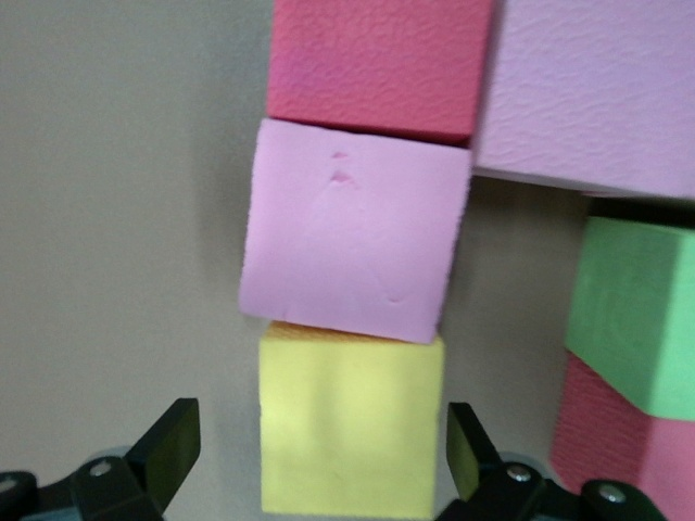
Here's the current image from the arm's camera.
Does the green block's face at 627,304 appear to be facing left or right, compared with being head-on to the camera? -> left
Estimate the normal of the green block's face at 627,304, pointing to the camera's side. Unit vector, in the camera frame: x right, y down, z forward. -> x=-1.00, y=-0.09, z=0.03
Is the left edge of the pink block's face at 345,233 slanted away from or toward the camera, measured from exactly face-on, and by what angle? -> away by 3 deg
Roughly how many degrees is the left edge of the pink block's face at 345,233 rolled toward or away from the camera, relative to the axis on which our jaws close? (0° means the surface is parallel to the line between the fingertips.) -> away by 2 deg
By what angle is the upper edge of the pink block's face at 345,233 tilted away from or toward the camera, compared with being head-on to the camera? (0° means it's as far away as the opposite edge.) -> toward by 5 deg
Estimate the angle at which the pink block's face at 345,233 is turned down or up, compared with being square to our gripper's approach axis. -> down by 4 deg
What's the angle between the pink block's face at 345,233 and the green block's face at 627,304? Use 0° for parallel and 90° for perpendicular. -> 90 deg
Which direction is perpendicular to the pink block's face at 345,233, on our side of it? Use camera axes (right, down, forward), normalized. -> x=-0.04, y=0.15, z=-0.99
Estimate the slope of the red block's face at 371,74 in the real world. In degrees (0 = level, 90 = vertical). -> 0 deg
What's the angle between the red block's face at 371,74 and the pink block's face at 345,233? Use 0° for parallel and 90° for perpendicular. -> 1 deg
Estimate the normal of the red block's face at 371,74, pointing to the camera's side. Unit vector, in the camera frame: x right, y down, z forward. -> x=-0.04, y=0.18, z=-0.98
